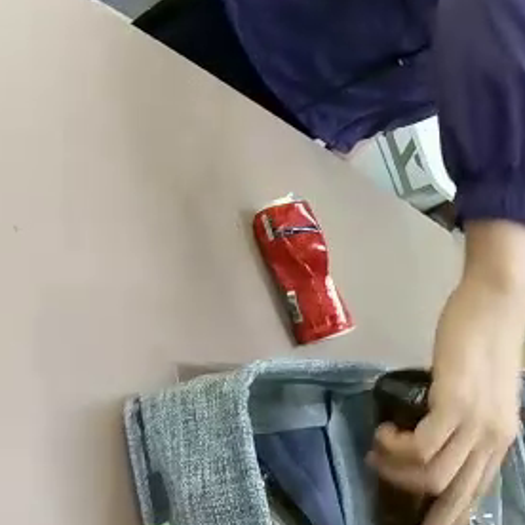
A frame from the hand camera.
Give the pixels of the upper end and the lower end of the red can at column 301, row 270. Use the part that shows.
column 275, row 201 and column 326, row 339

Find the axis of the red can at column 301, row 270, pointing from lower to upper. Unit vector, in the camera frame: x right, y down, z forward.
[-0.34, -0.93, 0.14]

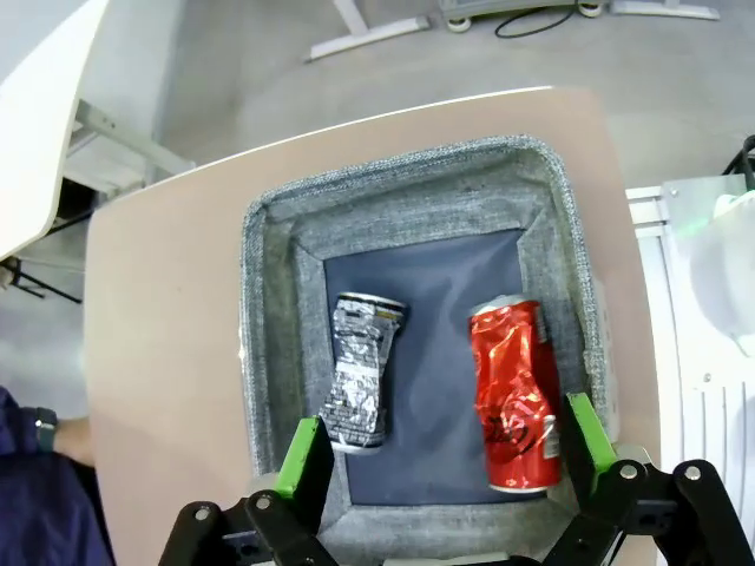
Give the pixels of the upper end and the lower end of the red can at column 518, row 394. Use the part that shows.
column 505, row 296 and column 526, row 492

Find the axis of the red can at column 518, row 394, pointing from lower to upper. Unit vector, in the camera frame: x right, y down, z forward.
[-0.11, -0.98, 0.18]

